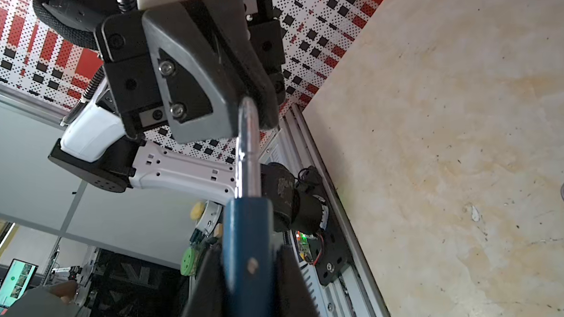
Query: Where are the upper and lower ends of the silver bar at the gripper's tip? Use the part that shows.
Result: column 248, row 97 and column 248, row 198
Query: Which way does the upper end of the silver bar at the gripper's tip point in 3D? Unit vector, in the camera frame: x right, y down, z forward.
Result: [-0.05, -0.87, 0.49]
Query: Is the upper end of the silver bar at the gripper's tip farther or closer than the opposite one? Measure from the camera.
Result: Farther.
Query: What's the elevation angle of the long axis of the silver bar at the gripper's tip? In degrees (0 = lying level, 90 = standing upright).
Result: 5°.
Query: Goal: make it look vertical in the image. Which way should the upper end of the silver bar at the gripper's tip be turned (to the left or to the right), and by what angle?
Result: 0°.
